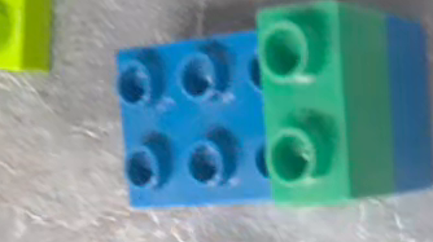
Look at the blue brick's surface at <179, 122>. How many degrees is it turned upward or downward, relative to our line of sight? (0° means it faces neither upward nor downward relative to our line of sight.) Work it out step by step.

Normal (right, down, forward): (-0.58, -0.02, -0.81)
Result: 1° upward

